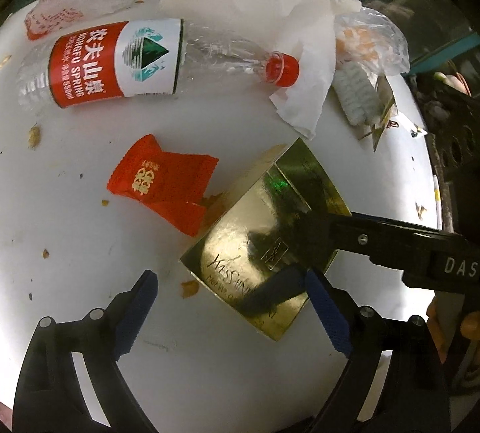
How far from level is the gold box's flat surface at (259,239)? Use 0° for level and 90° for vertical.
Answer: 2 degrees.
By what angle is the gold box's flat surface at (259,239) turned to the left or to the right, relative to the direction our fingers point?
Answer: To the right by 18 degrees.
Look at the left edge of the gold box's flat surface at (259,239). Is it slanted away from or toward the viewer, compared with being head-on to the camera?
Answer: Toward the viewer.
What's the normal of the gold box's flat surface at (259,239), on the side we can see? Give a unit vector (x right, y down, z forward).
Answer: x=0.35, y=-0.08, z=-0.93
